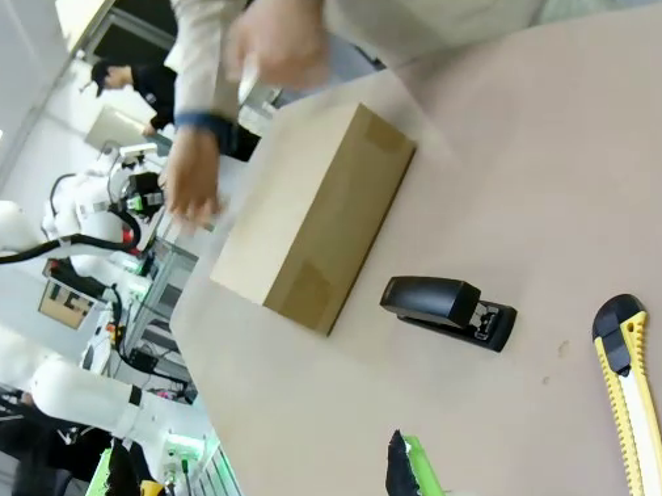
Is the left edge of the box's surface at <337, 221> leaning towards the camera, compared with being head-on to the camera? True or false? true
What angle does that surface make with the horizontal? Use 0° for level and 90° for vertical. 86°
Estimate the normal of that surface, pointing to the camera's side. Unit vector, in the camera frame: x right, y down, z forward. (0.52, 0.09, -0.85)
